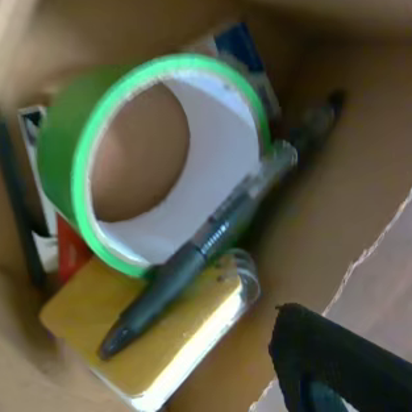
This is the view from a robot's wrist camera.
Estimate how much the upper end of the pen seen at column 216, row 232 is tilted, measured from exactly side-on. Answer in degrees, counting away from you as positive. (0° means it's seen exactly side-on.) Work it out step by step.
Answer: Ends: upper column 343, row 94; lower column 100, row 356
Axis, lower to upper (right, down, forward): x=0.65, y=-0.72, z=0.23
Result: 14
